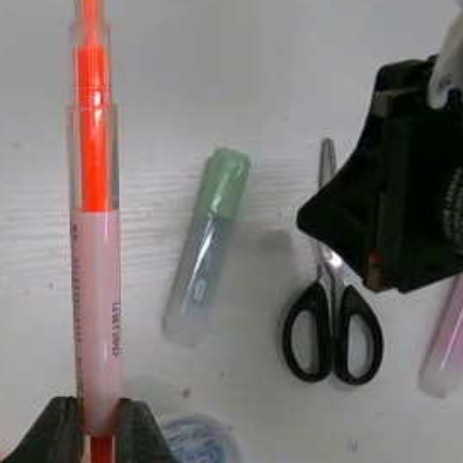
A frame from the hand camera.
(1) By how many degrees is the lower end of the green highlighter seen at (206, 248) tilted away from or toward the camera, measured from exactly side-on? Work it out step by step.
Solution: Ends: lower (180, 343); upper (233, 150)
Axis, upper to lower (right, down, forward): x=-0.24, y=0.92, z=-0.30
Result: Toward the camera by 16°
